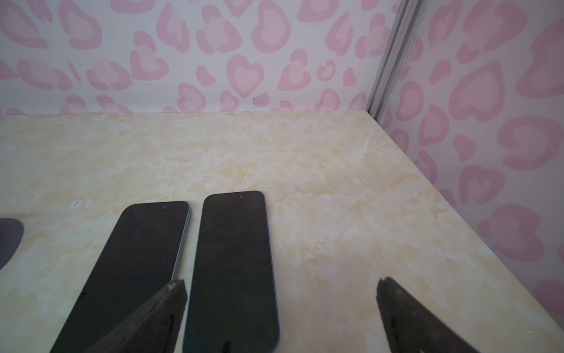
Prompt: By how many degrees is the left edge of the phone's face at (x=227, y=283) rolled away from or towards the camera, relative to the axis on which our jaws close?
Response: Towards by 3 degrees.

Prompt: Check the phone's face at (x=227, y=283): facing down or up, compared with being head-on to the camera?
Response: Up.

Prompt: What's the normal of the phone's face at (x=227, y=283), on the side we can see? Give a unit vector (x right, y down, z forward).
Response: [0.05, -0.71, -0.70]

